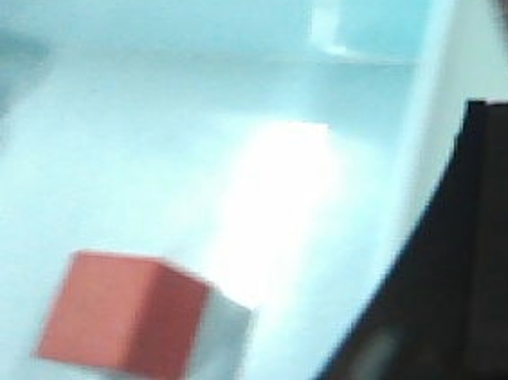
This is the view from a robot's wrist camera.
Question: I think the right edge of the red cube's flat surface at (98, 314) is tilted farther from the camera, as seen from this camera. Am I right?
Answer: No

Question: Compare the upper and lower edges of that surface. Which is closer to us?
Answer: The lower edge

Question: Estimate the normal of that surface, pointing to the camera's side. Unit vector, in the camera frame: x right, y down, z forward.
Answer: [-0.44, -0.38, -0.81]

